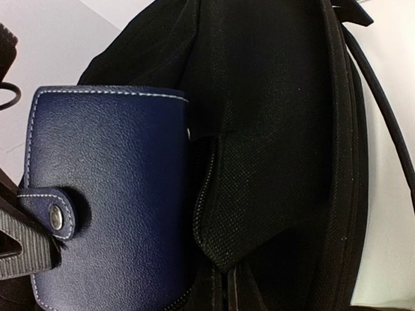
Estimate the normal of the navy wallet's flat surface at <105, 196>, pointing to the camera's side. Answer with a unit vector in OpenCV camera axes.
(-0.03, -0.07, -1.00)
